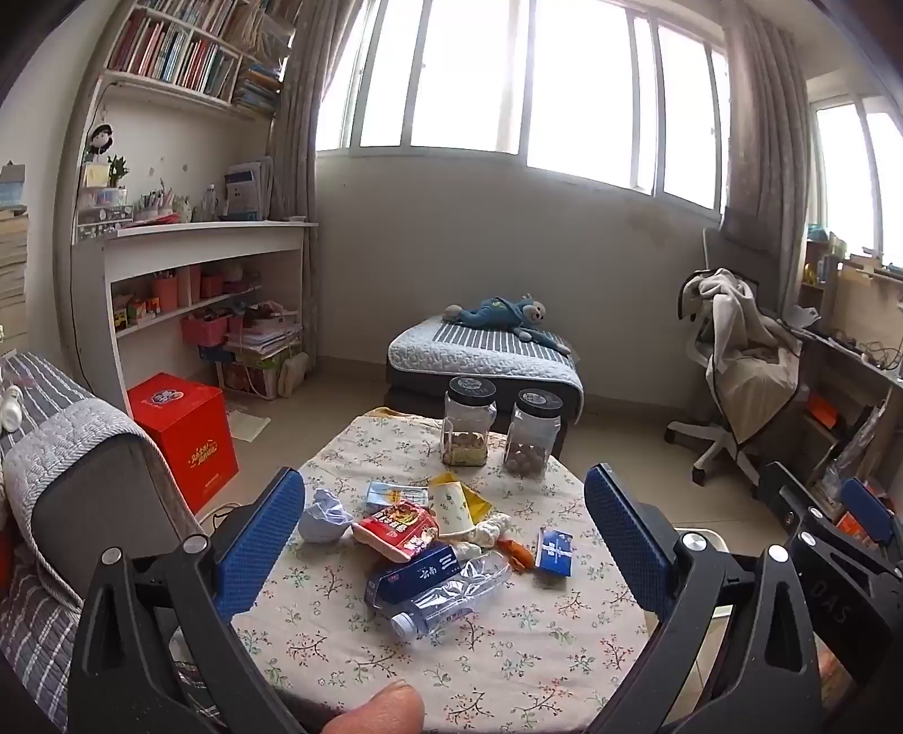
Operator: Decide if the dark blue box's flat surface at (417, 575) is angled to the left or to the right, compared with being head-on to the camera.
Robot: right
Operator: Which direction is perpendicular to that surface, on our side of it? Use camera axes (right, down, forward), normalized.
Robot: (0.37, -0.51, -0.78)
